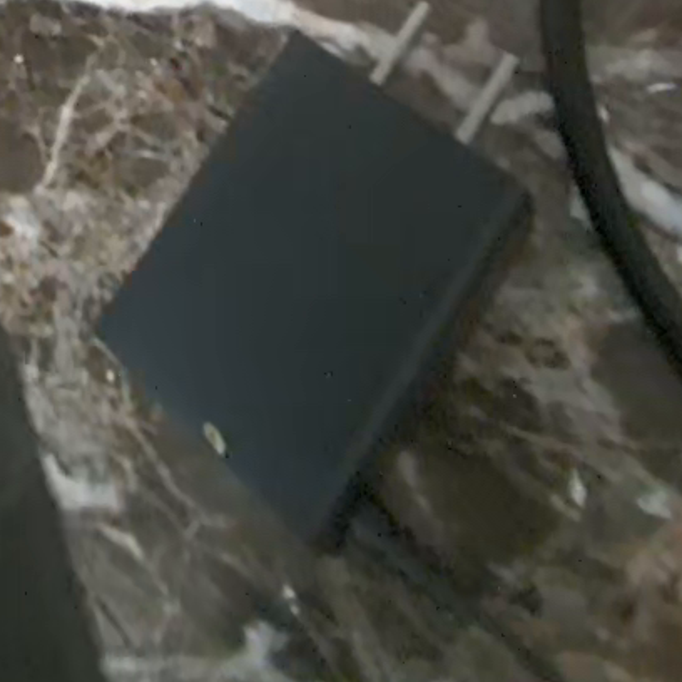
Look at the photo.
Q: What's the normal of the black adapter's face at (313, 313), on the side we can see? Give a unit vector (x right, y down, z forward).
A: x=-0.11, y=-0.16, z=-0.98
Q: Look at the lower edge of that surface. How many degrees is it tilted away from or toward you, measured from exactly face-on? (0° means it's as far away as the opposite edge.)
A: 10° toward
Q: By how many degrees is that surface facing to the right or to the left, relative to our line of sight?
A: 8° left
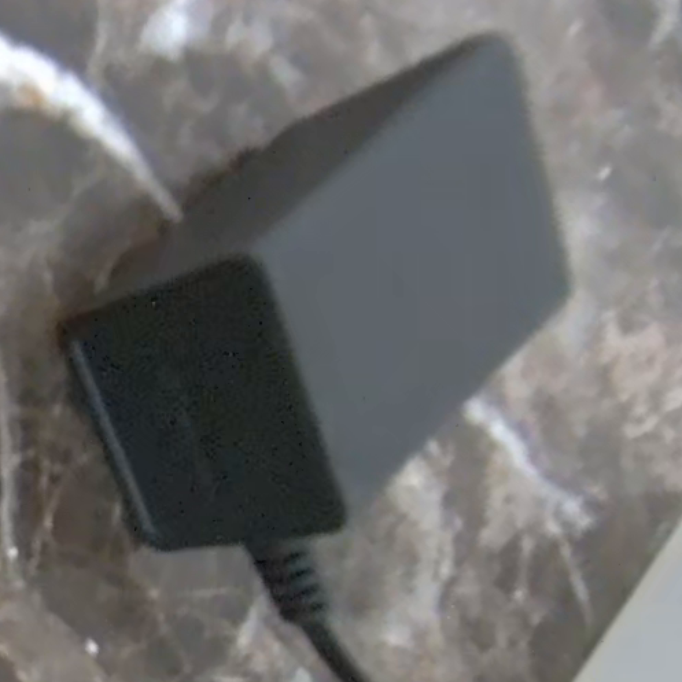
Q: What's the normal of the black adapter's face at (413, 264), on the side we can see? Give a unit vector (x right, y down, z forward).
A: x=0.85, y=-0.18, z=-0.50
